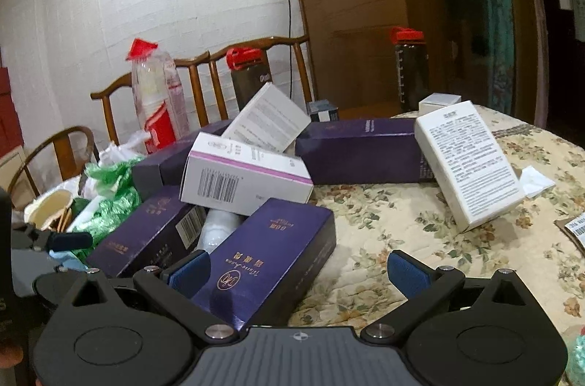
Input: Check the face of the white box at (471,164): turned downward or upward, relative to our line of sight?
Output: Up
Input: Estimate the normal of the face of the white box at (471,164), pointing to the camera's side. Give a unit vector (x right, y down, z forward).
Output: [-0.33, -0.33, -0.88]
